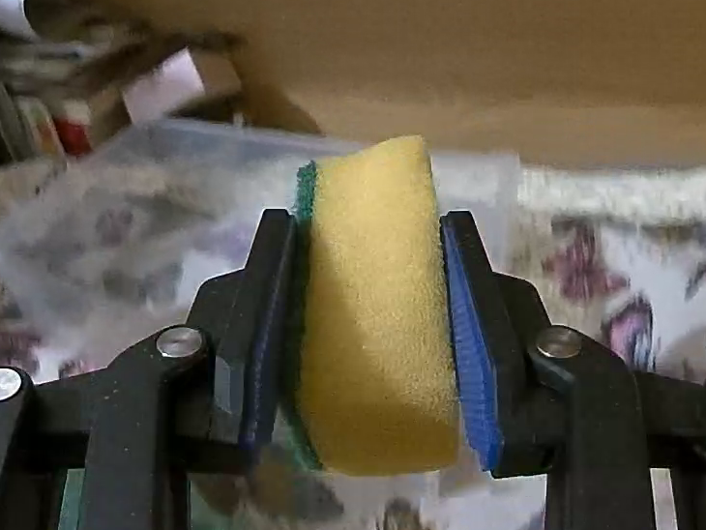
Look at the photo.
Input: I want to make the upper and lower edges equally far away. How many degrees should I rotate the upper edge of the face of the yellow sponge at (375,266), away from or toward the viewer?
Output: turn it 37° toward the viewer
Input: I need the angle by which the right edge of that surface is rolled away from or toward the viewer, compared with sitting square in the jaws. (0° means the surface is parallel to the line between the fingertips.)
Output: 10° toward
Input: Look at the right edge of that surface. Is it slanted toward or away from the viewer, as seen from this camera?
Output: toward
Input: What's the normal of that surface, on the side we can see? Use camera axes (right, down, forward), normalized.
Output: (-0.17, -0.60, -0.78)
